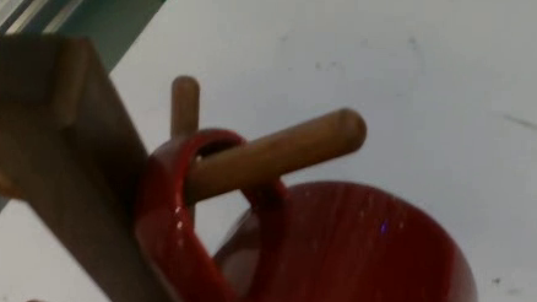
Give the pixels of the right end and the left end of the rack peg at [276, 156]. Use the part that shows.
[366, 125] and [186, 186]

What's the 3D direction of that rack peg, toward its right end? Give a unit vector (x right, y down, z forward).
(0.75, -0.26, -0.61)

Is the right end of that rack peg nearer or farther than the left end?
nearer

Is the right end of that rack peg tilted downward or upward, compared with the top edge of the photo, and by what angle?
19° up

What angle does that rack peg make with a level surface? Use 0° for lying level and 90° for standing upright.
31°

